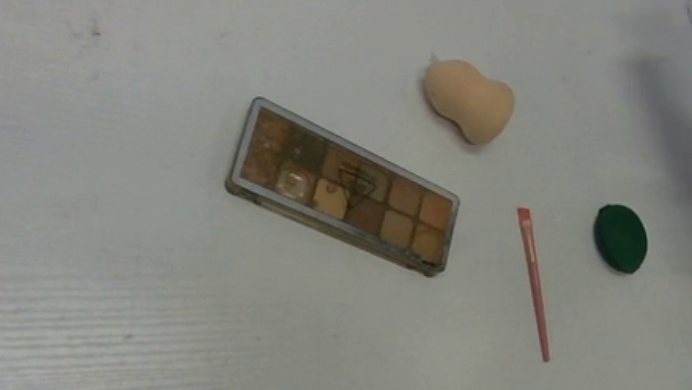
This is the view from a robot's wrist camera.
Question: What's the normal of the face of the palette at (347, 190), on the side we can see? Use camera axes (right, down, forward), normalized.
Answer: [0.39, -0.32, -0.87]

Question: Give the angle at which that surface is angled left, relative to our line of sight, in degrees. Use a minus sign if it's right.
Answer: -24

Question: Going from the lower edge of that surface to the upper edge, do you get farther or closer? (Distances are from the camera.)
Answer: farther

